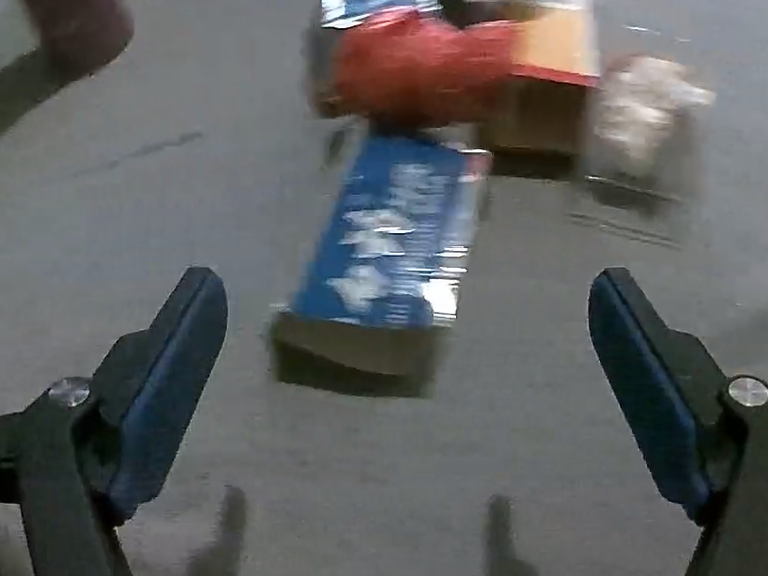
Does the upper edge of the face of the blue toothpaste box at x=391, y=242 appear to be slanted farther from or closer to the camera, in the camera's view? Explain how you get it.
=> Normal (right, down, forward): x=-0.04, y=-0.46, z=-0.89
Result: Farther from the camera
